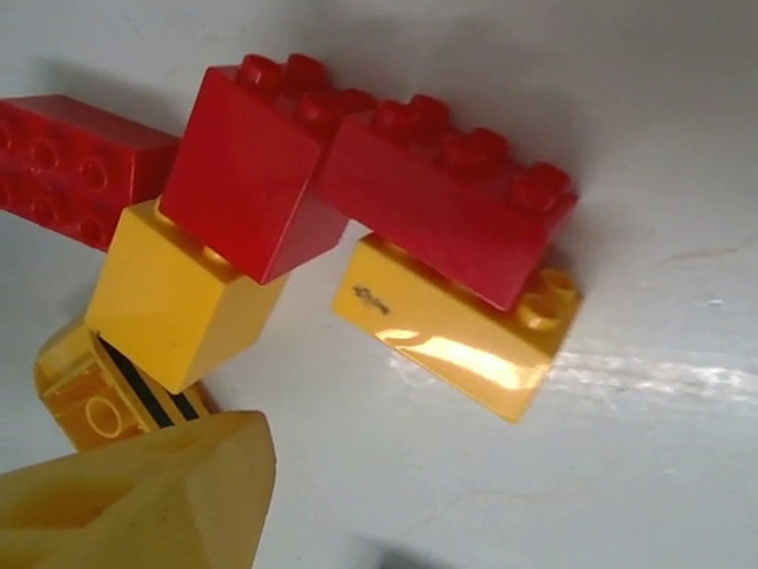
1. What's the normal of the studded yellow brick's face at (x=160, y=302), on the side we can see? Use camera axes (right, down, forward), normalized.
(-0.46, 0.34, -0.82)
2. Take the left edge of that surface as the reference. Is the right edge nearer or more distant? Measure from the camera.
Nearer.
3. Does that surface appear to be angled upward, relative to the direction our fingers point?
Yep.
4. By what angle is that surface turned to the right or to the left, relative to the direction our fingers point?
To the left by 16°.
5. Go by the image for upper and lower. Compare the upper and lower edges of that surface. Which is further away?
The lower edge.
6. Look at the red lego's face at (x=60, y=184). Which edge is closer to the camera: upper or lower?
The upper edge.
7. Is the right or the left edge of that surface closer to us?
The right edge.
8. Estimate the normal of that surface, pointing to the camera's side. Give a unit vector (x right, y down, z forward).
(-0.45, 0.31, -0.84)
